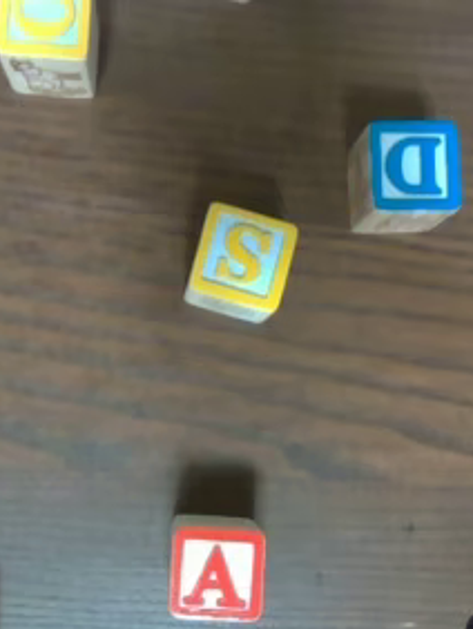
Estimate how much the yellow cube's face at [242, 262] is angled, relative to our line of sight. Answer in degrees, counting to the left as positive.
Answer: -7
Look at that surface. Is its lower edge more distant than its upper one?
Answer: no
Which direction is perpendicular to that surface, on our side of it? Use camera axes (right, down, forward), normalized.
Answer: (0.10, -0.14, -0.99)
